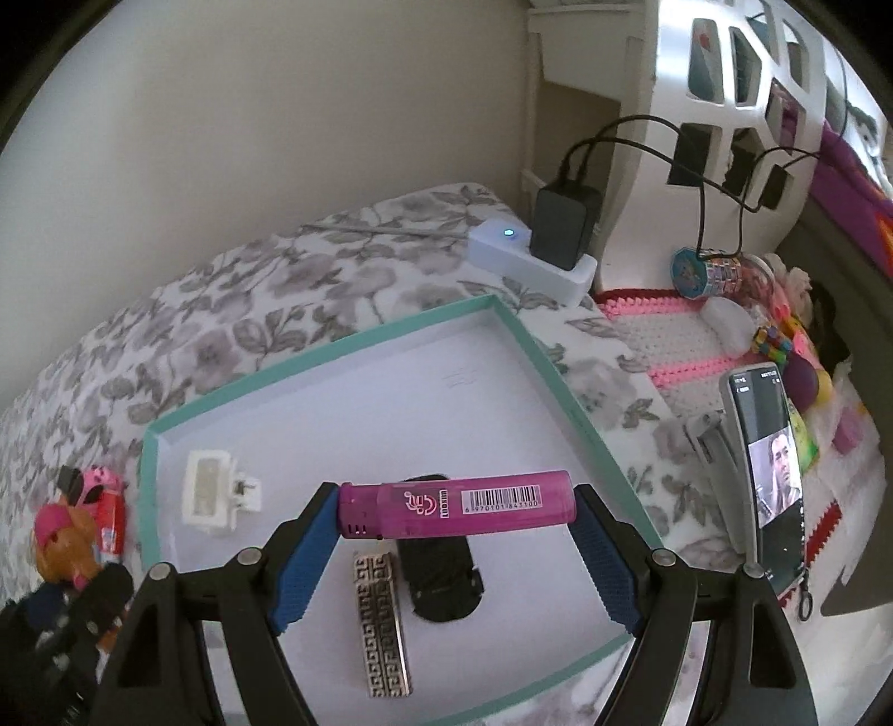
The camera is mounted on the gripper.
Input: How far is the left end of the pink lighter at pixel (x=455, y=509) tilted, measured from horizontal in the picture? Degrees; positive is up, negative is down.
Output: -5
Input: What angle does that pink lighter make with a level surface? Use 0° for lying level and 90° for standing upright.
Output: 1°.
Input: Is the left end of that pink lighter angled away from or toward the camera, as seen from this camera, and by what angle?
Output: Away by 1°.
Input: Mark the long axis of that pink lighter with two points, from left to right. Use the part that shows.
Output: (x=336, y=515) and (x=573, y=494)
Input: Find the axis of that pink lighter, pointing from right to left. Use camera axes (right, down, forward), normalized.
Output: x=-1.00, y=0.09, z=-0.01
